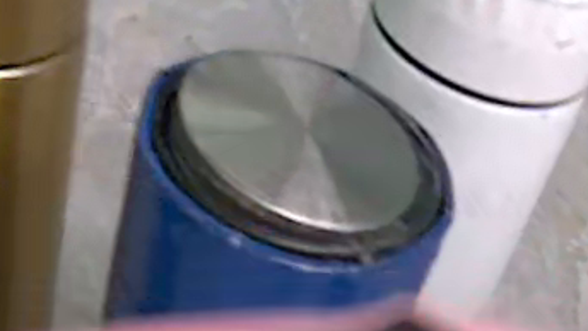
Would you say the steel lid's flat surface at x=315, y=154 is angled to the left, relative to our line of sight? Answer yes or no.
no

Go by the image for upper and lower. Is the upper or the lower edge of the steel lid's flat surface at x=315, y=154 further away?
upper

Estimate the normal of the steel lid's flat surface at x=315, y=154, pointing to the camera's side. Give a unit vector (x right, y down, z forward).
(0.32, -0.74, -0.60)

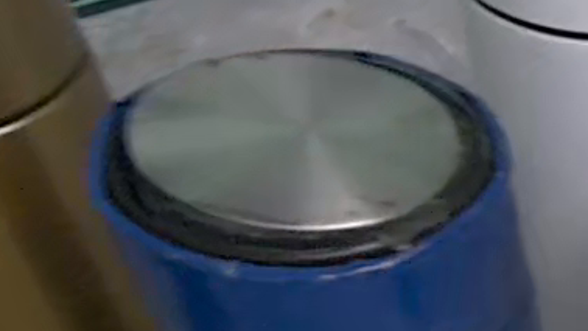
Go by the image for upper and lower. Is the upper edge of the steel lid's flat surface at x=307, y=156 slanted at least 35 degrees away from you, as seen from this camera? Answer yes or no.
yes

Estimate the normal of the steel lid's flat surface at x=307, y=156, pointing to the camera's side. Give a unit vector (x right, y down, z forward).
(-0.10, -0.76, -0.64)

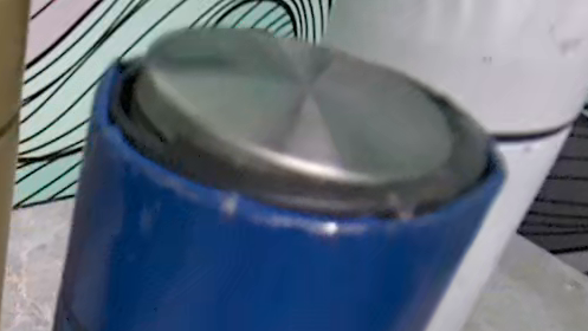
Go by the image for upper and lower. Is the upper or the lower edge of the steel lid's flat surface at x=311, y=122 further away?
upper

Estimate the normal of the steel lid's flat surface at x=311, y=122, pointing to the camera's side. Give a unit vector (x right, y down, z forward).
(0.34, -0.87, -0.36)

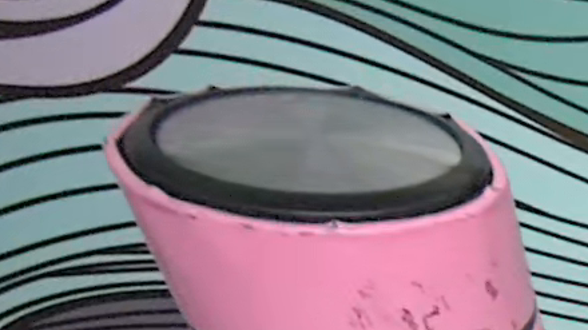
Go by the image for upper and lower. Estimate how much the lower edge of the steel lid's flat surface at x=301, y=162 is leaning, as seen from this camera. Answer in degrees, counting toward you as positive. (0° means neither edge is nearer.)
67

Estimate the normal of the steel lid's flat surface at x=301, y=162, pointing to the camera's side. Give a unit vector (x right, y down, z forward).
(-0.20, -0.90, -0.38)

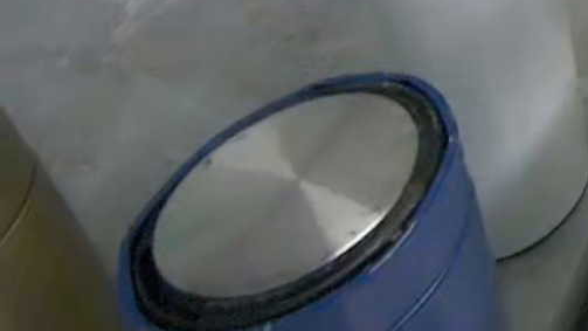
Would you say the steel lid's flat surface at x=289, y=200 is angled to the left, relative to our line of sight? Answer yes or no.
yes

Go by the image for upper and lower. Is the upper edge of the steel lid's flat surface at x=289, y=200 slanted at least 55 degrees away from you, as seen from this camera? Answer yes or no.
no

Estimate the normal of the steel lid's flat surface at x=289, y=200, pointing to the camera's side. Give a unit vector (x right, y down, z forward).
(-0.21, -0.55, -0.81)

